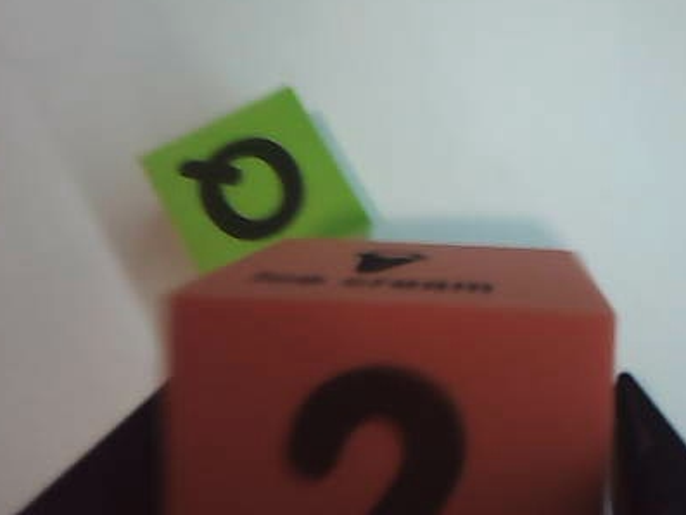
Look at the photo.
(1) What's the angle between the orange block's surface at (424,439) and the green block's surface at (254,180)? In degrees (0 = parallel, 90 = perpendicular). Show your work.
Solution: Normal (right, down, forward): (-0.19, 0.23, -0.95)
Other normal: (-0.02, -0.12, -0.99)
Result: 22 degrees
